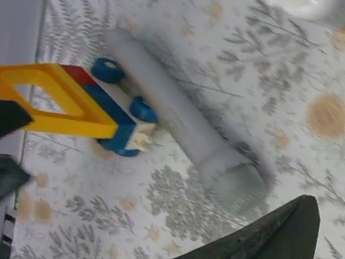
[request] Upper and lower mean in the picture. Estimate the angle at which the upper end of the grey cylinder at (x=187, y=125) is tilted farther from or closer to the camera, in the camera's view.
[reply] 39° farther
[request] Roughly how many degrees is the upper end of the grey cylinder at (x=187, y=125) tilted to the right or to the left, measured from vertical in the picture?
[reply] 38° left
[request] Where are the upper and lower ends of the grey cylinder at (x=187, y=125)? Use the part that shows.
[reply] (x=112, y=29) and (x=253, y=208)
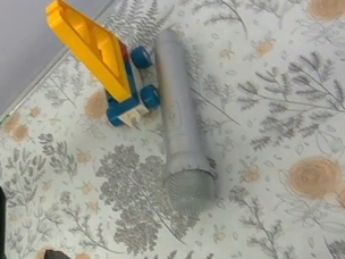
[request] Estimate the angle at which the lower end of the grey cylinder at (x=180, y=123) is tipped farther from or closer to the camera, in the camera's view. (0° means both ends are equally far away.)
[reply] 40° closer
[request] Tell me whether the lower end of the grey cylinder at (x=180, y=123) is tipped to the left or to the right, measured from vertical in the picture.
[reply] Right
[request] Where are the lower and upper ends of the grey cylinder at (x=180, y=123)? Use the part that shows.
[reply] (x=195, y=214) and (x=164, y=30)
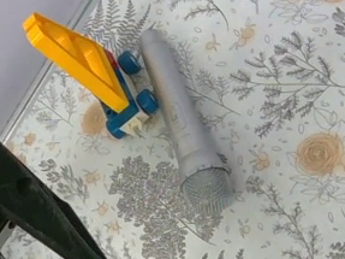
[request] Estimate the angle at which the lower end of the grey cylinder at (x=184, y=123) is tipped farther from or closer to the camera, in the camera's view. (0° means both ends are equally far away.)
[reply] 39° closer
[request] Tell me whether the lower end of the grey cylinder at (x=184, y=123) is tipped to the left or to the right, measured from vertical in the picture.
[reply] Right
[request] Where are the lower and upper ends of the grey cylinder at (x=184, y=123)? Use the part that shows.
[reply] (x=219, y=212) and (x=147, y=30)
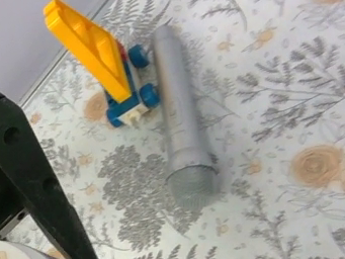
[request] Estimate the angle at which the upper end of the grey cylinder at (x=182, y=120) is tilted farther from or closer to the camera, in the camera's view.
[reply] 40° farther
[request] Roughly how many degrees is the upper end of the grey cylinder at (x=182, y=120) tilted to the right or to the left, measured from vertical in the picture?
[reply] 12° left
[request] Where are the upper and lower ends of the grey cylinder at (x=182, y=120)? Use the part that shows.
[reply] (x=162, y=26) and (x=201, y=209)
